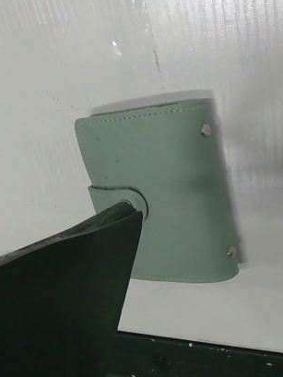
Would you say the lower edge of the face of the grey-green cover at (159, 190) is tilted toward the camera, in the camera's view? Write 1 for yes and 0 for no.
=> 0
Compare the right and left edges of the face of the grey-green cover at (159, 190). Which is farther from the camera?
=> The left edge.
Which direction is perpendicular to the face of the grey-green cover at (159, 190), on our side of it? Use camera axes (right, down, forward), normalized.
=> x=-0.46, y=0.38, z=-0.80
